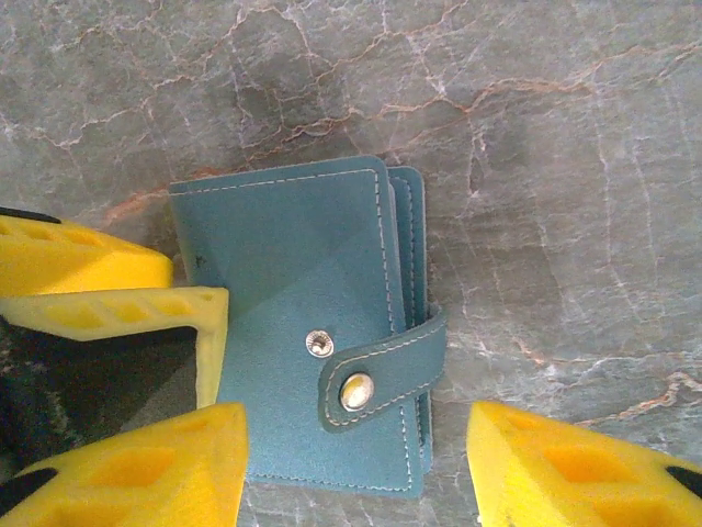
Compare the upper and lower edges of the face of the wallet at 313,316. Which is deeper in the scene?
The lower edge.
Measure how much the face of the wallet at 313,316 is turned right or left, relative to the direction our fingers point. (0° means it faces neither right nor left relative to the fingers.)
Left by 16 deg.
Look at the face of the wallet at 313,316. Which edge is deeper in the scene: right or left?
The left edge.
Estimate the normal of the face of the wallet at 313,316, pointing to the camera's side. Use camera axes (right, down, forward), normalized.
x=-0.28, y=0.26, z=-0.92
